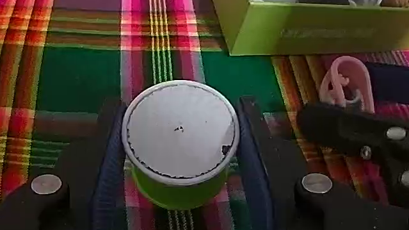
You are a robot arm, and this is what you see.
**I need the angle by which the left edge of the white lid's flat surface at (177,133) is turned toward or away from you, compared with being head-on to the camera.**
1 degree toward

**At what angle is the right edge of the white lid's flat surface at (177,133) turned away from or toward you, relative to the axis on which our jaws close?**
1 degree away

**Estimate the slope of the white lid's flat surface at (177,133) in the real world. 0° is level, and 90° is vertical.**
11 degrees

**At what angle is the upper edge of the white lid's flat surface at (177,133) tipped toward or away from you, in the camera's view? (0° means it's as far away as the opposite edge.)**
21 degrees away

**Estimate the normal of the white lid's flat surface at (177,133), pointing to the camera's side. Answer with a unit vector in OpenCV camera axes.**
(0.08, -0.41, -0.91)

